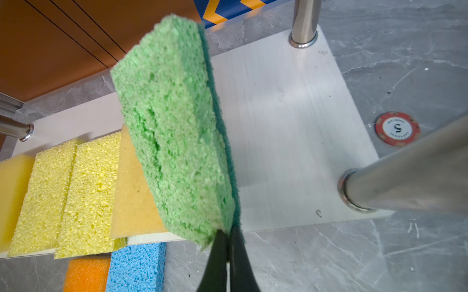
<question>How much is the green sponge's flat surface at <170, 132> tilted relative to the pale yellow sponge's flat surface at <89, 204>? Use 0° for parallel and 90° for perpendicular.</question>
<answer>39 degrees</answer>
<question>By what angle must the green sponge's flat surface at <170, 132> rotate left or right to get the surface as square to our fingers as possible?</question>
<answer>Turn it 34 degrees right</answer>
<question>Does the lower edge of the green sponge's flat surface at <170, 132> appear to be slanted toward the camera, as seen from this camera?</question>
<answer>No</answer>
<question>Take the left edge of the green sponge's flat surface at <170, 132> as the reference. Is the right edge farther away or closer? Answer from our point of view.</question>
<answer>Closer</answer>
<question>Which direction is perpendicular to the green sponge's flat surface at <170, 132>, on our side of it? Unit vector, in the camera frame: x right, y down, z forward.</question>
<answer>x=-0.52, y=0.30, z=-0.80</answer>
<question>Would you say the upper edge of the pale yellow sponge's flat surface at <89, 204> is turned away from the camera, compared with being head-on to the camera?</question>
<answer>Yes</answer>
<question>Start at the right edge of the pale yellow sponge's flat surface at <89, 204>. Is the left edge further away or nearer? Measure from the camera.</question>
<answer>Further away</answer>
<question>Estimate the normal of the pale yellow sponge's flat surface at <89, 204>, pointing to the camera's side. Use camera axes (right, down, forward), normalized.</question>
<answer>x=-0.25, y=-0.30, z=-0.92</answer>
